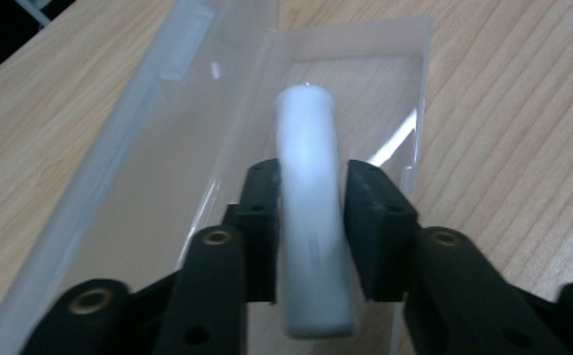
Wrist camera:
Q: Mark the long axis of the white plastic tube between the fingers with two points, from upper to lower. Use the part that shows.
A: 303,85 and 320,337
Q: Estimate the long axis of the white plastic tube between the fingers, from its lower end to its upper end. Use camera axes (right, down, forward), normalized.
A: (-0.03, -0.93, 0.37)
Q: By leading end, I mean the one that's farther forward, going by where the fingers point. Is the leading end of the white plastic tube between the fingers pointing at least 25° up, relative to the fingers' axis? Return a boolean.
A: true
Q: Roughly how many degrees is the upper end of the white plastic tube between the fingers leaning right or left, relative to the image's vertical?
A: 4° left
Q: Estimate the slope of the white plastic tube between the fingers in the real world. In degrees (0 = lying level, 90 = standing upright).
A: 6°
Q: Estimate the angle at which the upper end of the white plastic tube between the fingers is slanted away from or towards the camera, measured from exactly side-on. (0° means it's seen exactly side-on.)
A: 19° away from the camera
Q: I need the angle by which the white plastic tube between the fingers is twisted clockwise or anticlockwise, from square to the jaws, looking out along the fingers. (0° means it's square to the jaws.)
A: 3° anticlockwise
